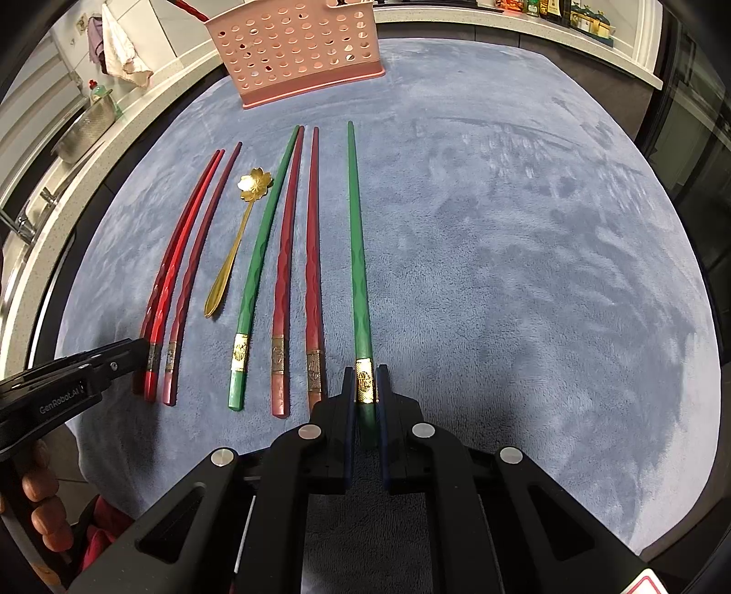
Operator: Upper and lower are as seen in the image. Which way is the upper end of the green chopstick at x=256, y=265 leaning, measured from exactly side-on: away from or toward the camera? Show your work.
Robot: Ends: upper x=298, y=125; lower x=234, y=410
Axis, lower to upper (right, down, forward): [0.00, -0.90, 0.44]
Result: away
